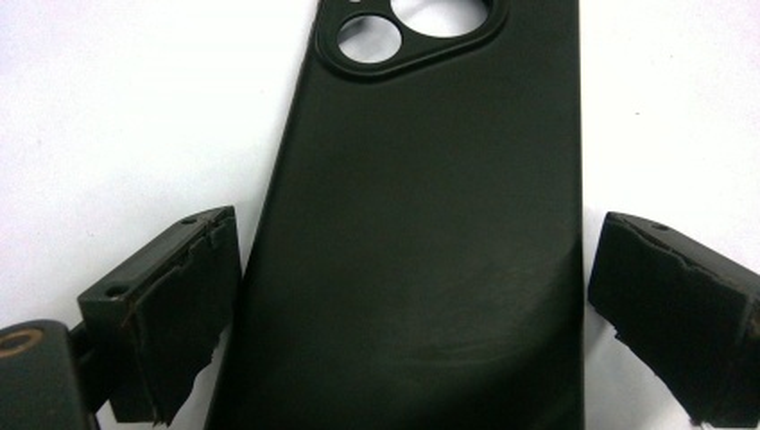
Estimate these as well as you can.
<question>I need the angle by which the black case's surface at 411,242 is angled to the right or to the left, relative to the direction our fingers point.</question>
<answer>To the left by 1 degree.</answer>
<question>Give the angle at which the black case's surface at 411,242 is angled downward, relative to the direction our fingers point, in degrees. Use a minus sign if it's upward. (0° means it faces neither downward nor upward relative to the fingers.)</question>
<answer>-34</answer>
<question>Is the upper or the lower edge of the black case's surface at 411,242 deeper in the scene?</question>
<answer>The upper edge.</answer>
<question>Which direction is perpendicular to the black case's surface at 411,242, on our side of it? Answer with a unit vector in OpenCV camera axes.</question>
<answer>x=-0.01, y=-0.28, z=-0.96</answer>
